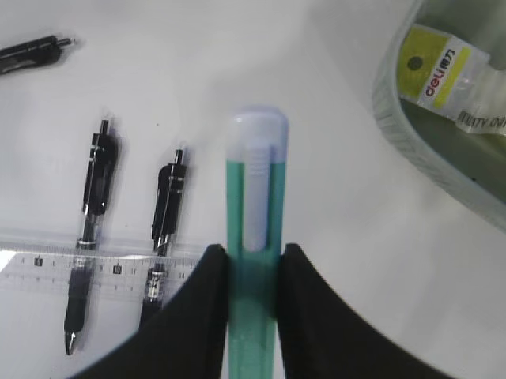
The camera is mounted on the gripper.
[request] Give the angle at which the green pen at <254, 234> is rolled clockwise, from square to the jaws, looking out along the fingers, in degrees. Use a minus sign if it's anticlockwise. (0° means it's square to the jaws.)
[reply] 1
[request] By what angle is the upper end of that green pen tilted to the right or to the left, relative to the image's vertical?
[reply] 1° to the right
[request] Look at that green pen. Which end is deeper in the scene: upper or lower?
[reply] the lower end
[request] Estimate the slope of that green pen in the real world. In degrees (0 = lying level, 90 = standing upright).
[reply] 18°
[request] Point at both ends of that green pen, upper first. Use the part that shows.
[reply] <256, 106> and <251, 378>
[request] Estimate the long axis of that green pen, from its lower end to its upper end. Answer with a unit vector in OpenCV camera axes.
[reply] (0.02, -0.93, -0.38)
